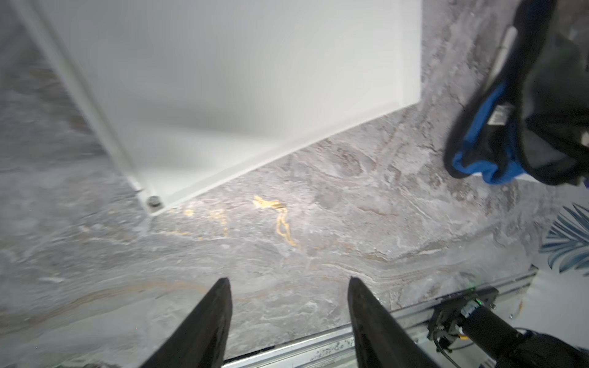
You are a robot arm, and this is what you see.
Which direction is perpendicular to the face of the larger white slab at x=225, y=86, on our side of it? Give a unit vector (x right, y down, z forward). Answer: (0.38, 0.35, -0.86)
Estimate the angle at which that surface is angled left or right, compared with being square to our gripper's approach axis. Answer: 22 degrees right
